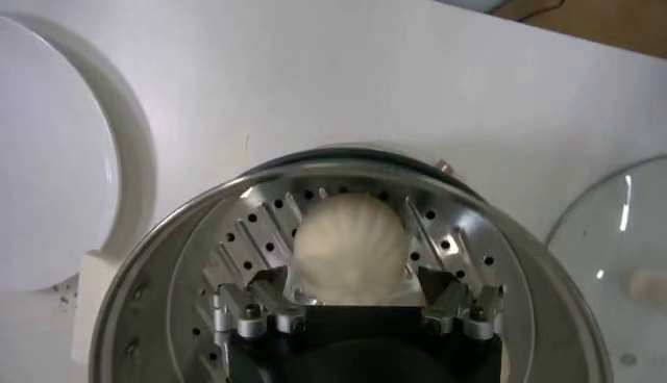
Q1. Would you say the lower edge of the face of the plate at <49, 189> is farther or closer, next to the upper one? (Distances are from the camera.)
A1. Farther

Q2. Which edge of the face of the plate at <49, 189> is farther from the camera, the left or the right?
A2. Left

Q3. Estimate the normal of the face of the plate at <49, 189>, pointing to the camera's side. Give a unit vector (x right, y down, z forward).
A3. x=-0.13, y=0.20, z=-0.97

